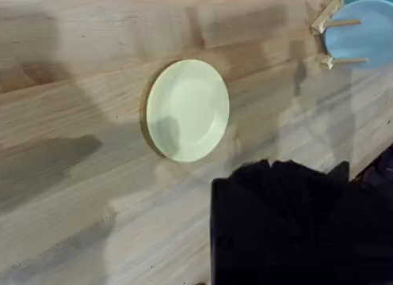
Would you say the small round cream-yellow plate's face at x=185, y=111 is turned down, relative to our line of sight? yes
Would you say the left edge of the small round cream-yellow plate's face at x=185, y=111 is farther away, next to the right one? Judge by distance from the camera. no
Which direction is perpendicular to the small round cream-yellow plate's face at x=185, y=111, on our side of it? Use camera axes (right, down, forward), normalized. x=0.59, y=0.23, z=-0.77
